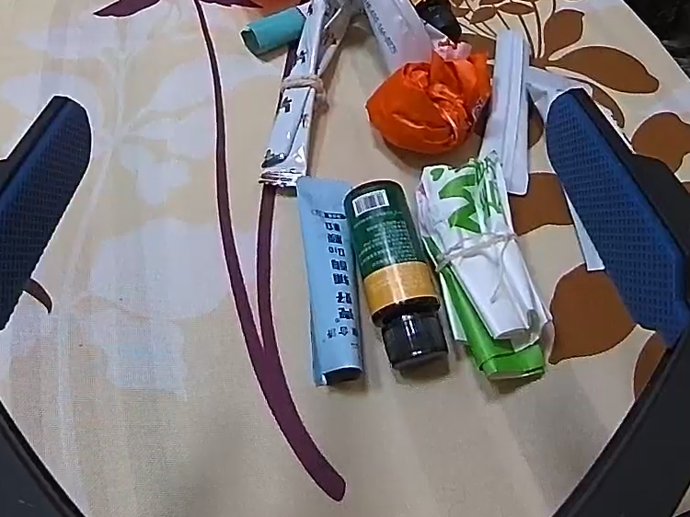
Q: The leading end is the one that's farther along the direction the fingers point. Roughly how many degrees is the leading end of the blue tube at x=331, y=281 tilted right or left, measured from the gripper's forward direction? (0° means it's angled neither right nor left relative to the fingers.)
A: 4 deg left.
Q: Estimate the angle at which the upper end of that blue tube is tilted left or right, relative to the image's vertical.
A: 6 deg left.
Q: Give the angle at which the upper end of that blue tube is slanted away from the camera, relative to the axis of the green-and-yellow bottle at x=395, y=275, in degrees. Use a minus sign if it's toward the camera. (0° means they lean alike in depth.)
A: 12
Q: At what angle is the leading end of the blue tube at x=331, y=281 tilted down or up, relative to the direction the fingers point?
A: 10 deg up.
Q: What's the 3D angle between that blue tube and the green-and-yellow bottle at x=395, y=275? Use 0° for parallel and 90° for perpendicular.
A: 14 deg.
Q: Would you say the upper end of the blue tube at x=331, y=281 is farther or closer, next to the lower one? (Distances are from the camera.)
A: Farther.
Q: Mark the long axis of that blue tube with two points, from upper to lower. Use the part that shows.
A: x=319, y=175 and x=343, y=385
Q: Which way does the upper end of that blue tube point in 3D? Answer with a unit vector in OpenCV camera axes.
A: (-0.11, -0.84, 0.54)
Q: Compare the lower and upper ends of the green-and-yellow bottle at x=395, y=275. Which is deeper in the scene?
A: Upper.
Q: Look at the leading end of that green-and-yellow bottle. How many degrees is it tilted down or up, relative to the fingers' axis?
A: 21 deg up.
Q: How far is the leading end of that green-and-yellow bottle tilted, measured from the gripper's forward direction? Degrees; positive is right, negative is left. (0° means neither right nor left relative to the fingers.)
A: -12
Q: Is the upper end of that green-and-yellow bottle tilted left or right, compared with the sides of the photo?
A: Left.
